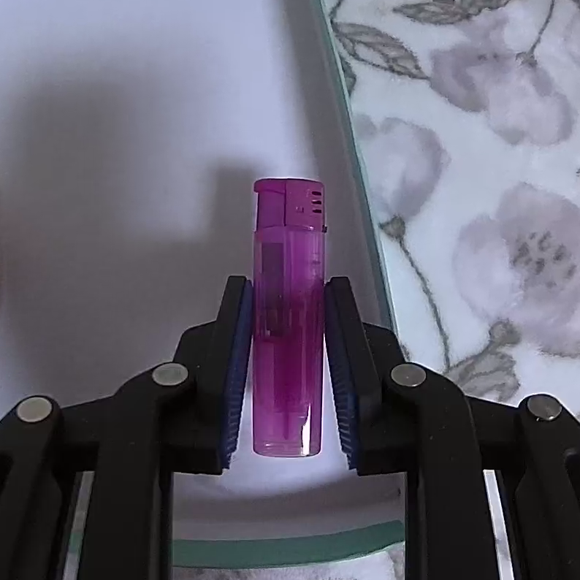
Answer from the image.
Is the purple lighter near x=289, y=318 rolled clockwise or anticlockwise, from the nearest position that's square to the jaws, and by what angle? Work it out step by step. Ends: upper x=290, y=178; lower x=287, y=457
Axis, lower to upper (right, down, forward): x=0.01, y=-1.00, z=-0.08
Fingers: x=-0.02, y=-0.50, z=0.87
Result: 0 deg
